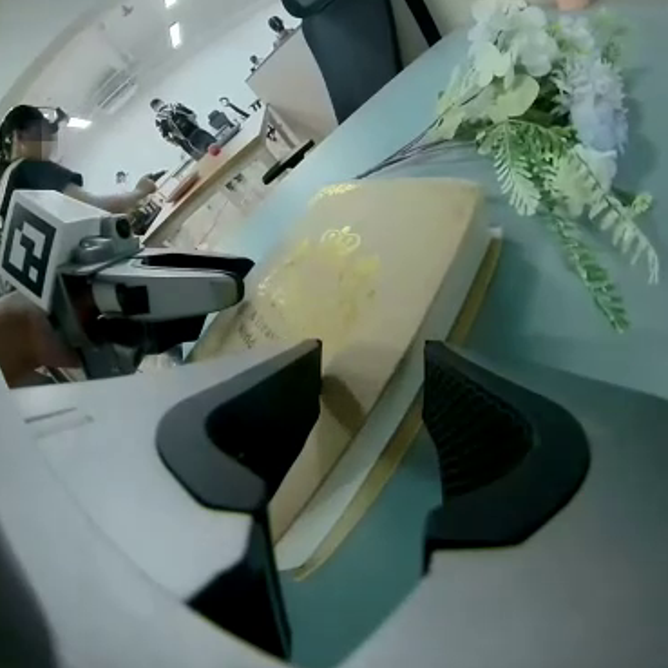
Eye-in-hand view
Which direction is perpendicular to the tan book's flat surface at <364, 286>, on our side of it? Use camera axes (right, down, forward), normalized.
(-0.60, -0.33, -0.73)
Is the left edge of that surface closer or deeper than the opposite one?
Deeper
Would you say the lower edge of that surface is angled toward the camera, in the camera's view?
Yes
